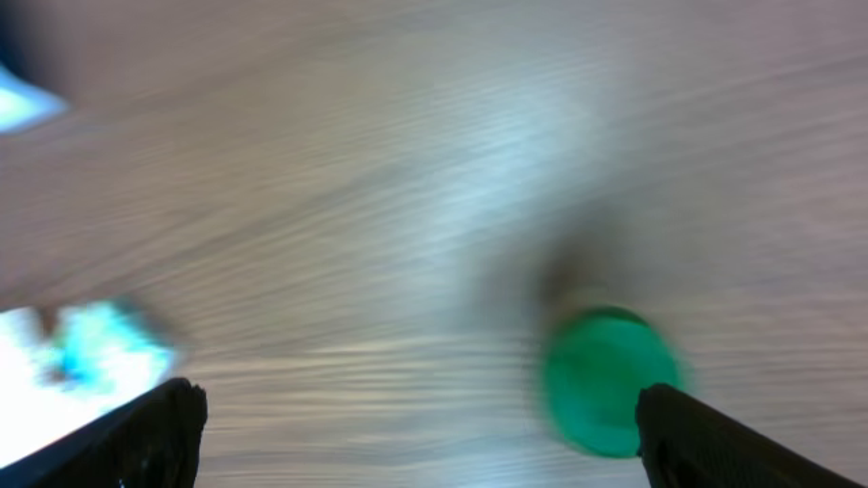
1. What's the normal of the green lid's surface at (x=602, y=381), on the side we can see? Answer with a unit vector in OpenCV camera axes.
x=-0.18, y=0.01, z=-0.98
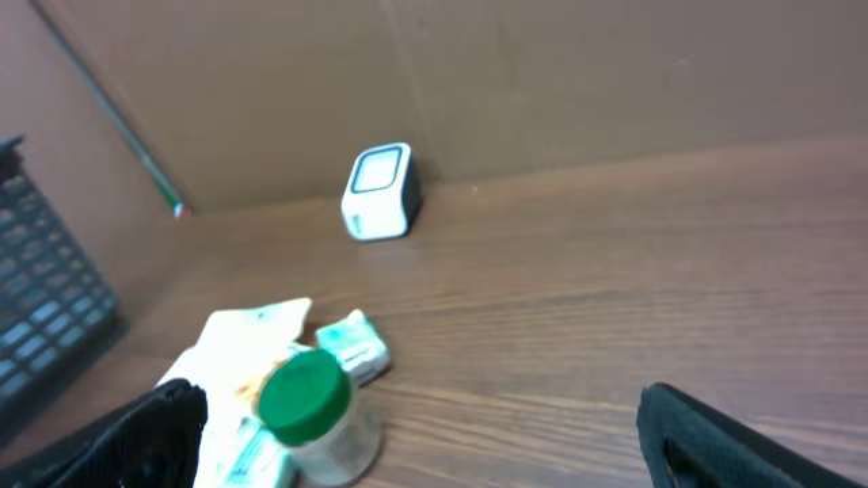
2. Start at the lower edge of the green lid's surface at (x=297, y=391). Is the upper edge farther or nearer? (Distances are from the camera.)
Farther.
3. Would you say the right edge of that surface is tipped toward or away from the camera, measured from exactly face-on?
Toward the camera.
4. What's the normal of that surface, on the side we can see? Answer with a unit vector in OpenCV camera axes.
x=-0.32, y=-0.79, z=-0.52
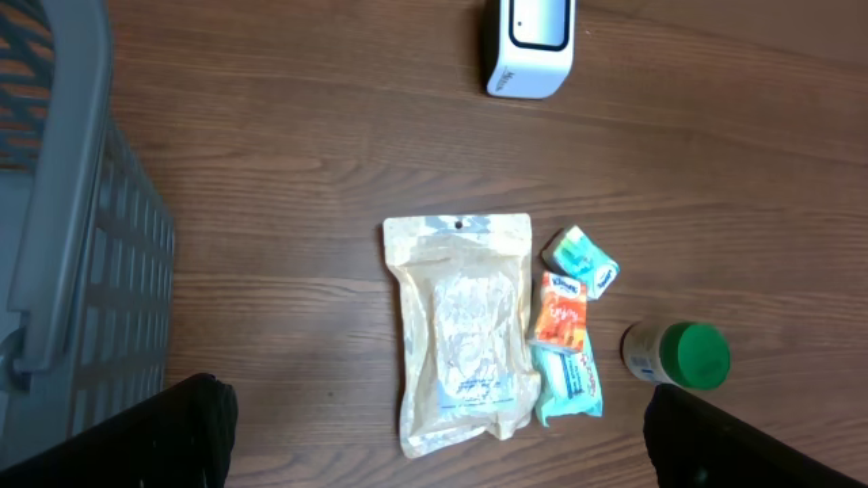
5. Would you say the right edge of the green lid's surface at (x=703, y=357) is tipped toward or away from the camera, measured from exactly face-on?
Away from the camera.
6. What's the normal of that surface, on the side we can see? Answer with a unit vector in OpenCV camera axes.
x=0.23, y=-0.18, z=-0.96
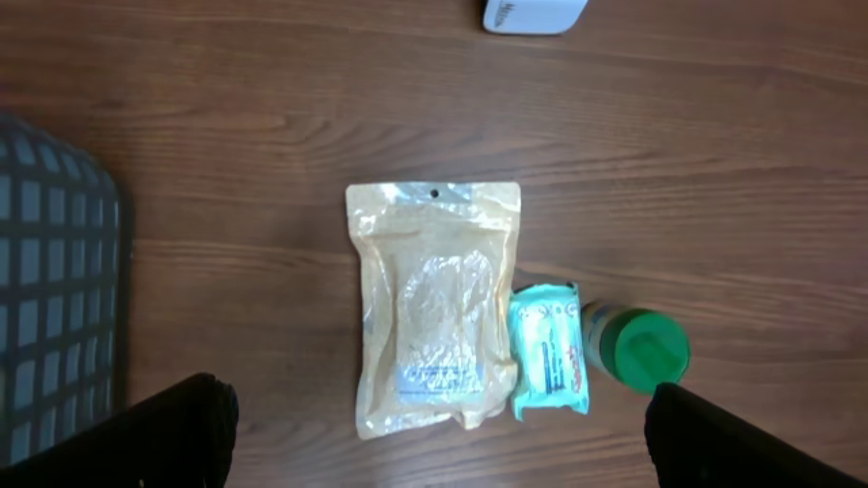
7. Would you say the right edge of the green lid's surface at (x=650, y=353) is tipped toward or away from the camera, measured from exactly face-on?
Away from the camera.
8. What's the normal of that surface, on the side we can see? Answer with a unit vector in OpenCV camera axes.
x=0.08, y=-0.02, z=-1.00
